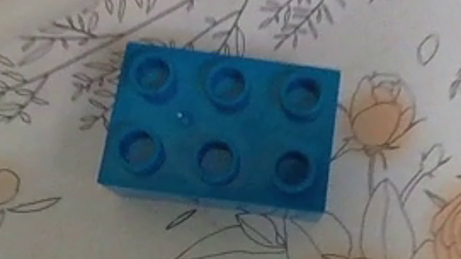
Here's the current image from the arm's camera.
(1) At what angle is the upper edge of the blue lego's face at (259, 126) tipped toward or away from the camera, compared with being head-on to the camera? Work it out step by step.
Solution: Normal (right, down, forward): x=-0.06, y=-0.21, z=-0.98
Result: 12° away
